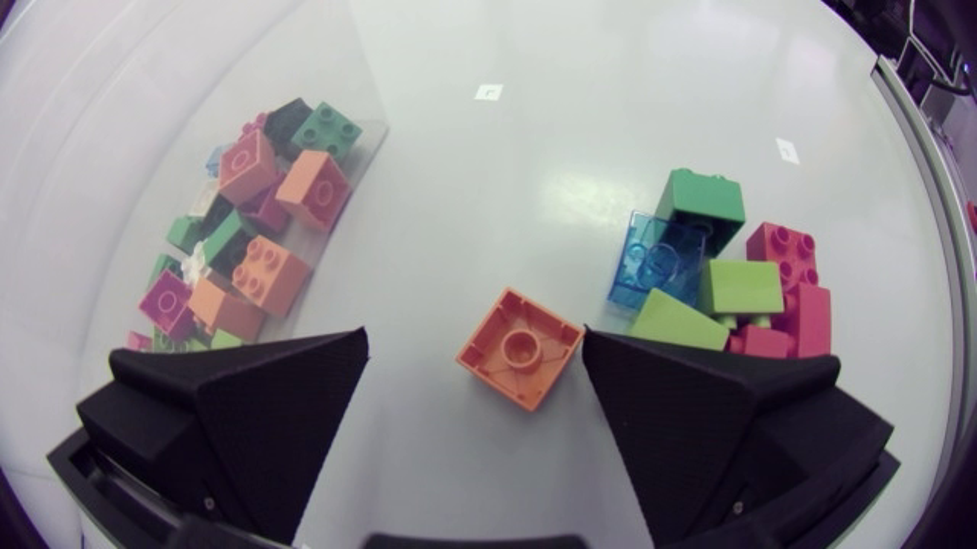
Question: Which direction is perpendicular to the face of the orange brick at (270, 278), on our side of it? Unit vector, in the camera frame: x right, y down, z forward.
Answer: [0.97, 0.21, -0.15]

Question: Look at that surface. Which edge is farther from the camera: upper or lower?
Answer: lower

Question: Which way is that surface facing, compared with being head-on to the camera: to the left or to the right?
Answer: right

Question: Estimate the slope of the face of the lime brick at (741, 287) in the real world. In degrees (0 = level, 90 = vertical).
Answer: 1°

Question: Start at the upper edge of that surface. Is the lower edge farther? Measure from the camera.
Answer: nope

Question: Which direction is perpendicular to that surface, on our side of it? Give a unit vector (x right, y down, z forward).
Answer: [-0.16, -0.39, -0.91]

